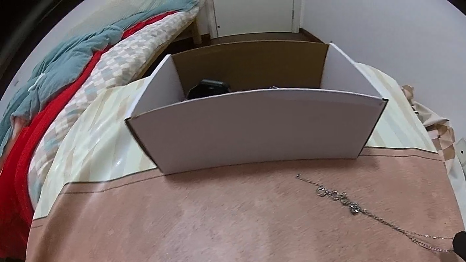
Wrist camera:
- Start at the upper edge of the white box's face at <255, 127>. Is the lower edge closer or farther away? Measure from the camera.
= Farther away
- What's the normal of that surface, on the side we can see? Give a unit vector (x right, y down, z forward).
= (0.02, 0.68, -0.73)
